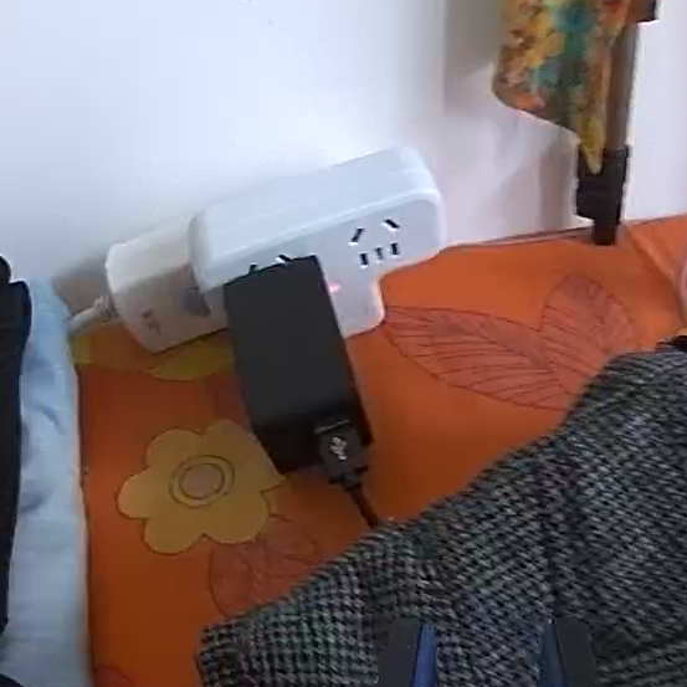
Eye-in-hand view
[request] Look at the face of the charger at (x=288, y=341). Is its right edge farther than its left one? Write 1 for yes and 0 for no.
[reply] 0
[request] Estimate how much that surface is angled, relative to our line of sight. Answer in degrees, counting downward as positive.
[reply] -37
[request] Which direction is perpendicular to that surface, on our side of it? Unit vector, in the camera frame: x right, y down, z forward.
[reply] x=-0.15, y=-0.59, z=-0.79
